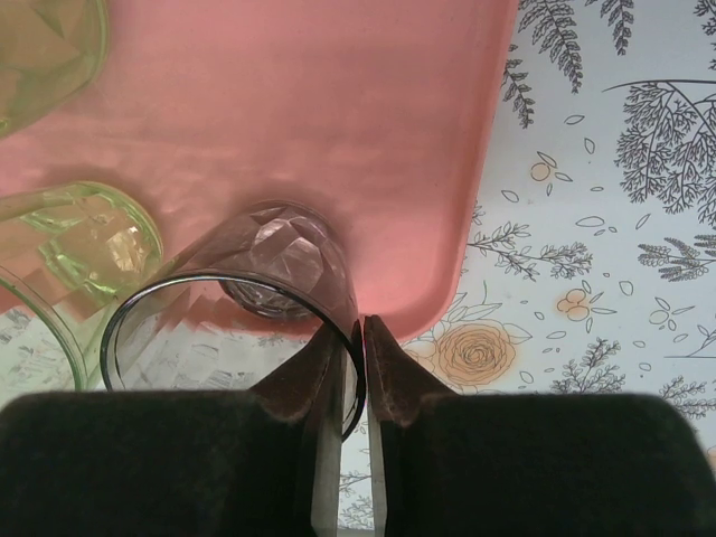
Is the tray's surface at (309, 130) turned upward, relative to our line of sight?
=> no
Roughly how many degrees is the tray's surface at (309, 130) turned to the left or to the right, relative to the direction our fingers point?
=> 3° to the left
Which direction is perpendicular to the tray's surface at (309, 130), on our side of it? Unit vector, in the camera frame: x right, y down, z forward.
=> [-0.05, 0.47, -0.88]
